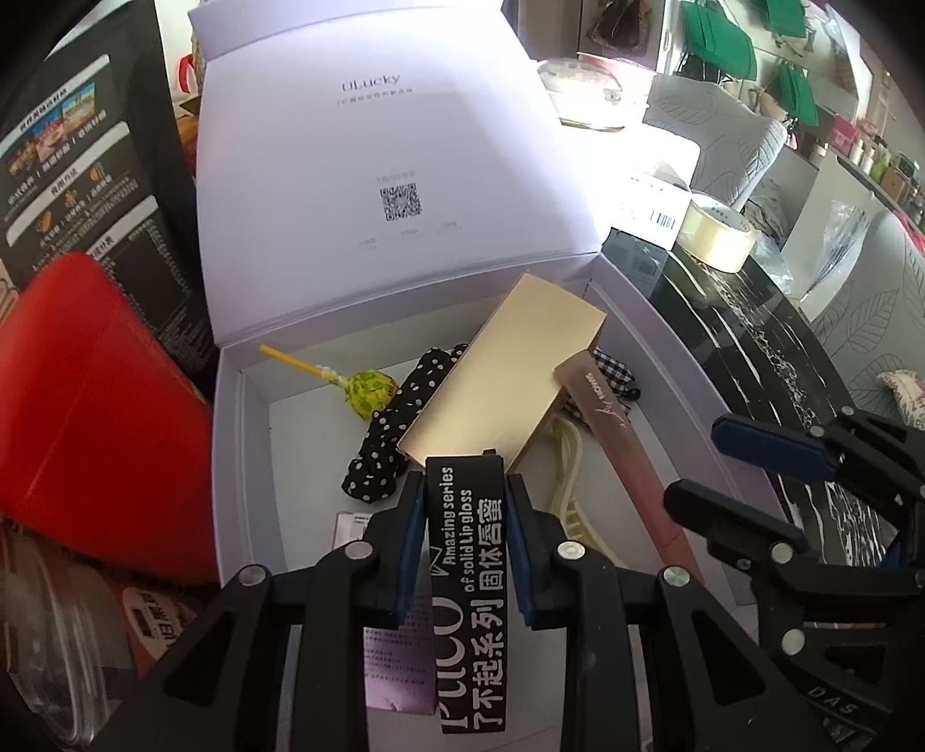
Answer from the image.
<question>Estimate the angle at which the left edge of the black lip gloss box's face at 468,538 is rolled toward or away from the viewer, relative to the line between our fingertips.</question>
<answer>2 deg away</answer>
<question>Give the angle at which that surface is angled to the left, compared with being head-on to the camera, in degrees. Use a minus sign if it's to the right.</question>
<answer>0</answer>
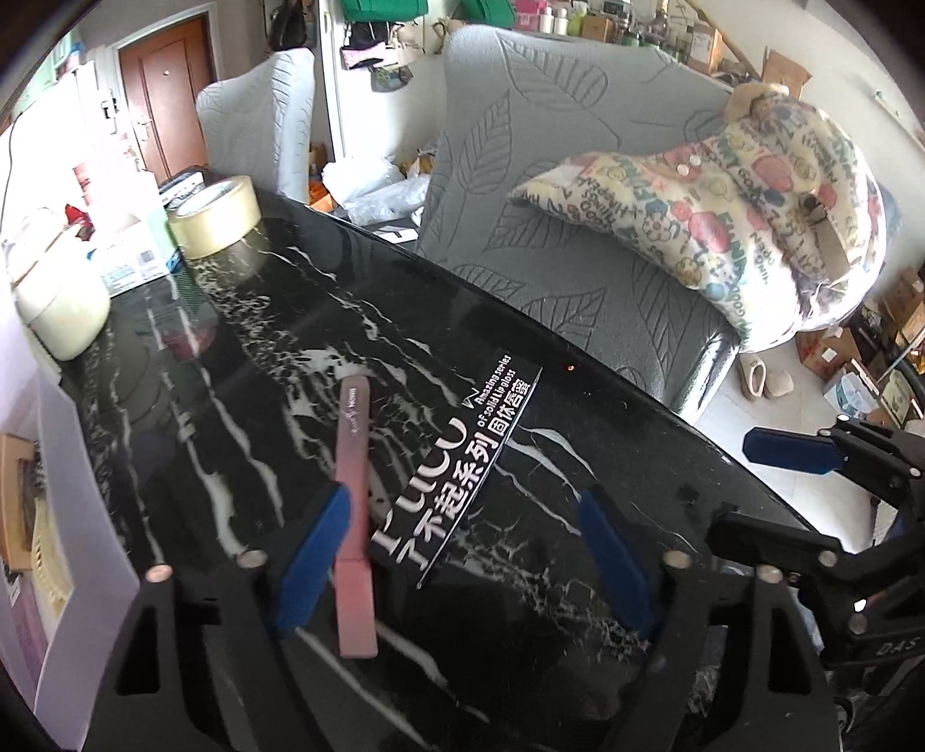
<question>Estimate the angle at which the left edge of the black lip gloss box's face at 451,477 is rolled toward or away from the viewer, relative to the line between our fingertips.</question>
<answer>2 deg toward</answer>
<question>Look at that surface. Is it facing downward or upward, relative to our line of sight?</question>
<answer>Up</answer>
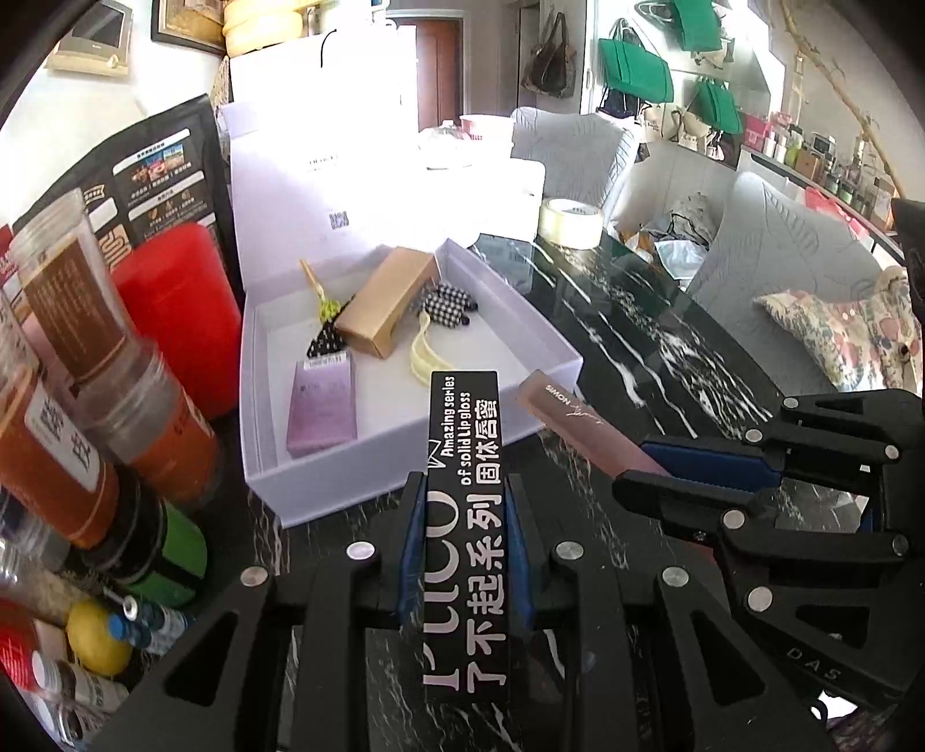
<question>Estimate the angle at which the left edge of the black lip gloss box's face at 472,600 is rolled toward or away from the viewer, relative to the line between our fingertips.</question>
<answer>2 deg away</answer>
